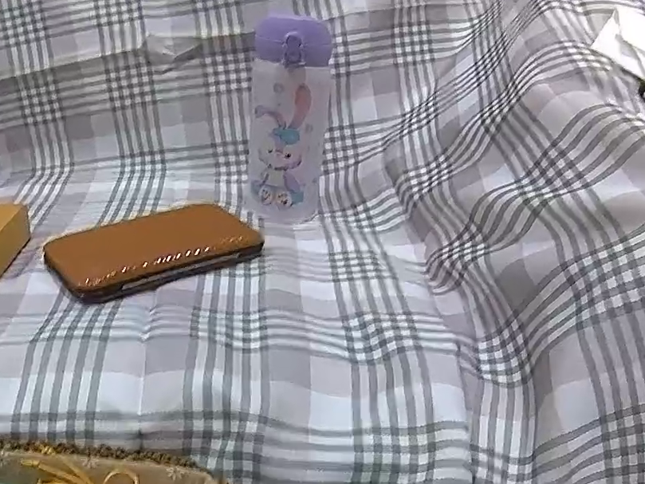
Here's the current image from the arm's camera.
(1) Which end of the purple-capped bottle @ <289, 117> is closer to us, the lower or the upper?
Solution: upper
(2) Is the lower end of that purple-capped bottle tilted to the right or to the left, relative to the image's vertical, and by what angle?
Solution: 4 degrees left
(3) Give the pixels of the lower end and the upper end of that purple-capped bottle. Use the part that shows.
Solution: <281, 220> and <294, 15>
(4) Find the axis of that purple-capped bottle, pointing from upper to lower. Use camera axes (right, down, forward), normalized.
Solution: [-0.14, 0.89, 0.44]
